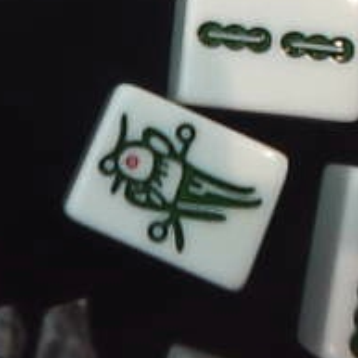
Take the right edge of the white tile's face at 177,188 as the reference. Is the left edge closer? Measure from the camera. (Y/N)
Y
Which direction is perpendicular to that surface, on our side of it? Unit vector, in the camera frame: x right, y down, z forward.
(0.17, 0.04, -0.98)
